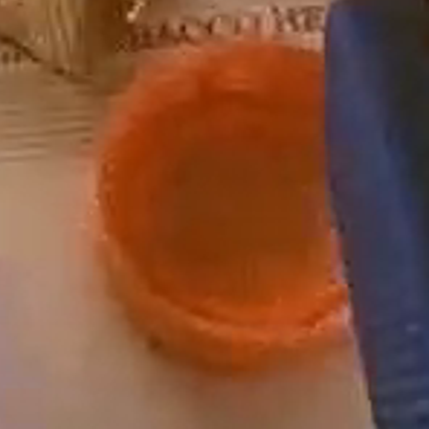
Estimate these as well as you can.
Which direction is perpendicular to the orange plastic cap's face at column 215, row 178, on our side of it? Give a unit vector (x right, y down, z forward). [0.32, 0.04, -0.95]
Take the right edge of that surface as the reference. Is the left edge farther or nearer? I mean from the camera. nearer
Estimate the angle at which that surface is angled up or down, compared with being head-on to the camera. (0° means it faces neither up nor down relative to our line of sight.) 1° down
